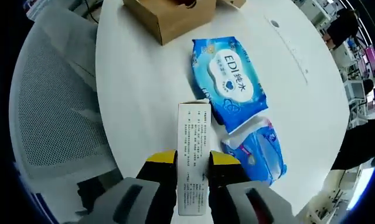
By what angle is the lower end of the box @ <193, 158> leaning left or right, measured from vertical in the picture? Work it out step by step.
Ends: lower <191, 215>; upper <194, 99>
Result: left by 2 degrees

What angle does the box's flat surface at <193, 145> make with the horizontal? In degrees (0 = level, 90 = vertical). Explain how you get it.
Normal (right, down, forward): x=-0.03, y=-0.09, z=-1.00
Up: x=0.04, y=-0.13, z=-0.99
Result: 5 degrees

